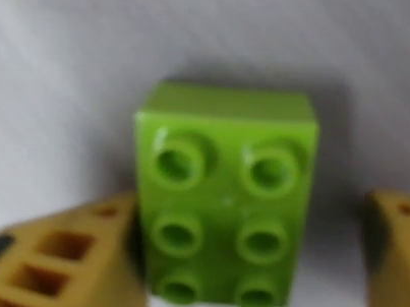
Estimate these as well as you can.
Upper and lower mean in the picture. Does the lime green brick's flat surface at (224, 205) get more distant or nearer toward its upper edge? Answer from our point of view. Nearer.
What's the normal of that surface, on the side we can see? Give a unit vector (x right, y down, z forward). x=-0.12, y=0.43, z=-0.90
